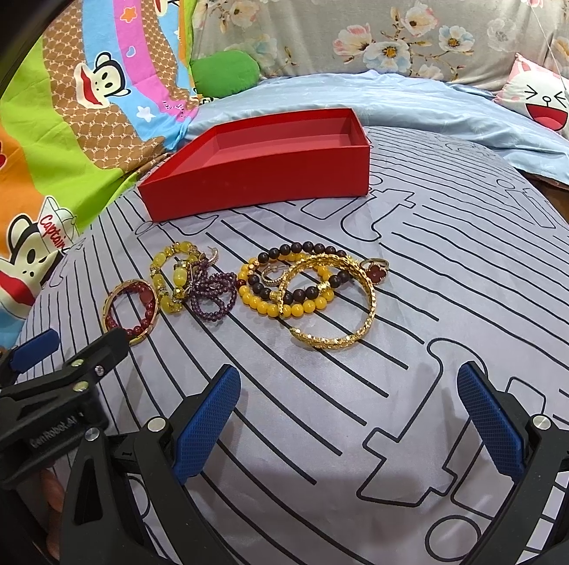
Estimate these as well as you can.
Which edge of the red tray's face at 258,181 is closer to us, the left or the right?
Right
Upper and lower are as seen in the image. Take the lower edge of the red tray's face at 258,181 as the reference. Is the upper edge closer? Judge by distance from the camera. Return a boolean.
True
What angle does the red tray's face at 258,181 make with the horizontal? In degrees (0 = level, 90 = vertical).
88°
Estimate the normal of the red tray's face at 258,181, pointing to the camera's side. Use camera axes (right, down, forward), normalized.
x=-0.09, y=0.75, z=-0.66
